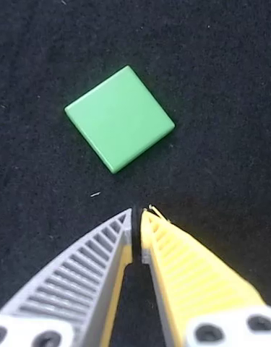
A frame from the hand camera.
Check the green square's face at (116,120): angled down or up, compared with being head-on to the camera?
up
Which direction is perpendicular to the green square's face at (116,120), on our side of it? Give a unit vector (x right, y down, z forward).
[0.05, -0.09, -0.99]
